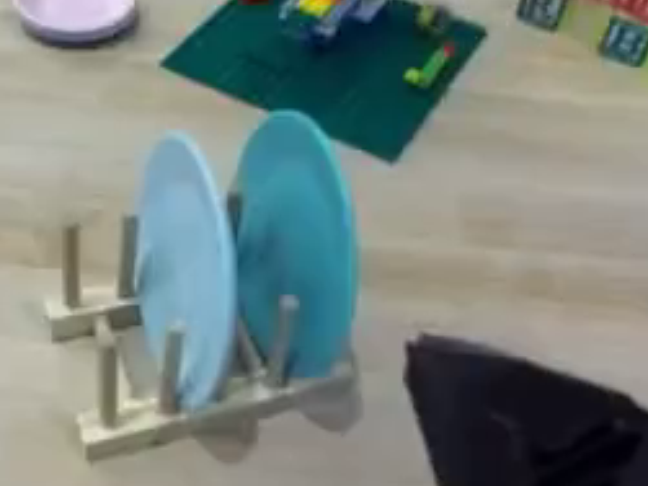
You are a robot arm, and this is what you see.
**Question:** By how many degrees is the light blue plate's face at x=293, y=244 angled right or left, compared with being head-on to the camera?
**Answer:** 64° left

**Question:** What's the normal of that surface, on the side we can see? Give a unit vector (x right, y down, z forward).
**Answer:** [-0.88, 0.05, -0.46]

